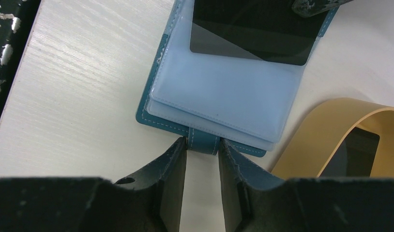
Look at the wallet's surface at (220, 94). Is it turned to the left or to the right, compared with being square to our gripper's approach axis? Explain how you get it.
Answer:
Normal (right, down, forward): (0.24, 0.14, -0.96)
Fingers: (0.02, -0.77, 0.63)
Result: Right
